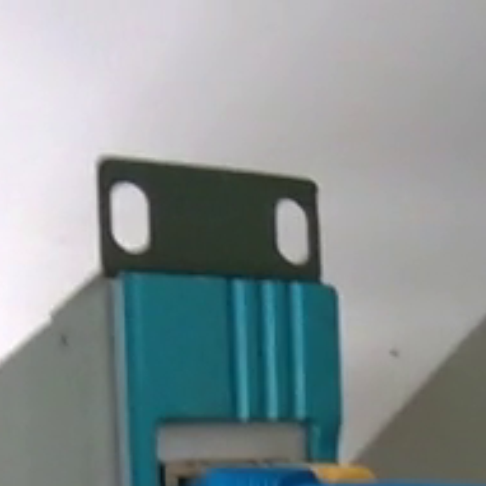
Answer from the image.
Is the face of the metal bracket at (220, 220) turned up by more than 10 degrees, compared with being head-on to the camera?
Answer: Yes
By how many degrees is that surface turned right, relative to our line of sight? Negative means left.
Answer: 25
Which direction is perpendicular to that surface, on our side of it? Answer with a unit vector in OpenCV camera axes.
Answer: x=0.42, y=-0.32, z=-0.85
